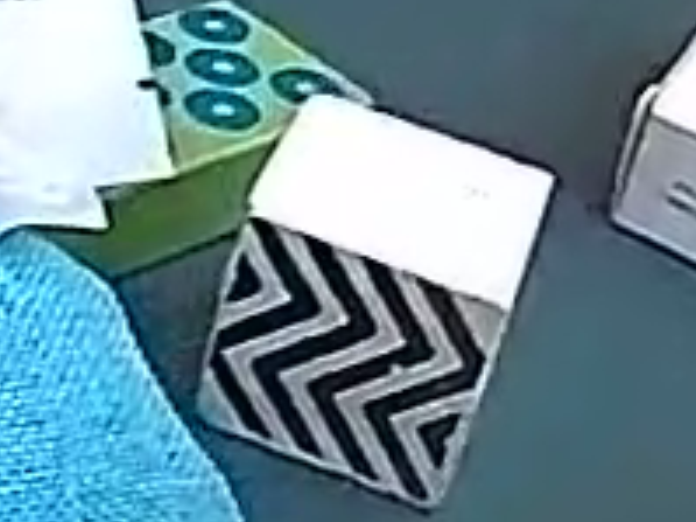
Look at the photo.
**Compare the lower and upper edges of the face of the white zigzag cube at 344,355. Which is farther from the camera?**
the lower edge

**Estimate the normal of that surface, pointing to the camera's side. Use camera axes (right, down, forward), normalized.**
x=-0.25, y=0.50, z=-0.83

